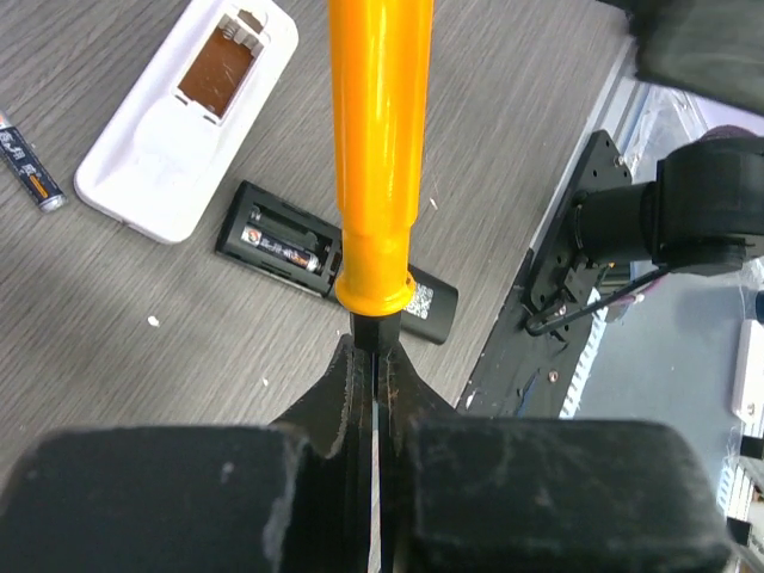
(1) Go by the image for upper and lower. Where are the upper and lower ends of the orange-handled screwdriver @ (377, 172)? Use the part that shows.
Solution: (379, 0) and (376, 321)
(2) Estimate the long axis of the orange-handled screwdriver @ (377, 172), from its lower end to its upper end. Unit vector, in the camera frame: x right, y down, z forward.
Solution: x=0.02, y=-0.76, z=-0.65
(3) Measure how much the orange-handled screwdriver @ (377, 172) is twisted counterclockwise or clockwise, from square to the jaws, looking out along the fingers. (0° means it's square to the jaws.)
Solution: Clockwise by 1 deg
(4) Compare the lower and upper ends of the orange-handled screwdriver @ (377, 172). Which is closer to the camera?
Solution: The upper end
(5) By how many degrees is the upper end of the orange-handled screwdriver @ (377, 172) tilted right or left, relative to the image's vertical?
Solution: Right by 1 deg
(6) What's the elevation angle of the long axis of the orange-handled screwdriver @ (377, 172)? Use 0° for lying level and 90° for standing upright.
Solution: 35 deg
